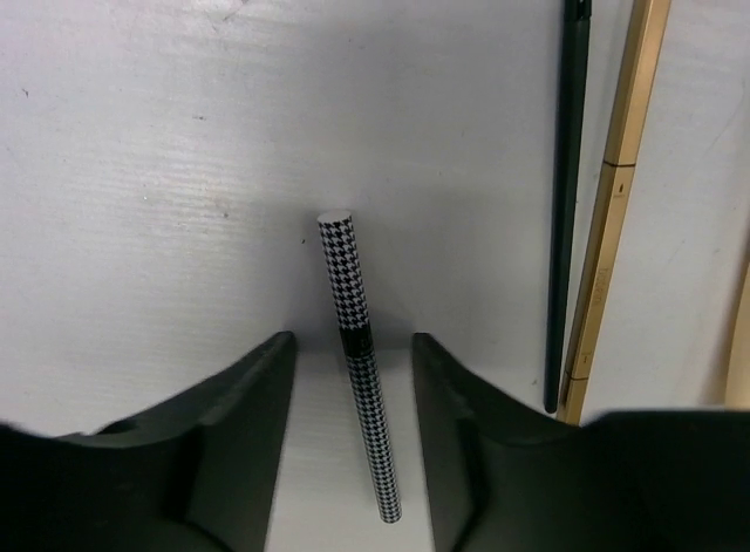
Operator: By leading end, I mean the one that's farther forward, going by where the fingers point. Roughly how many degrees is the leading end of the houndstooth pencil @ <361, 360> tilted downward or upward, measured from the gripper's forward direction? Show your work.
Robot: Ends: upper <332, 211>; lower <392, 523>
Axis, lower to upper (right, down, forward): (-0.14, -0.87, -0.47)
Fingers: (0.00, -0.75, 0.66)
Result: 69 degrees up
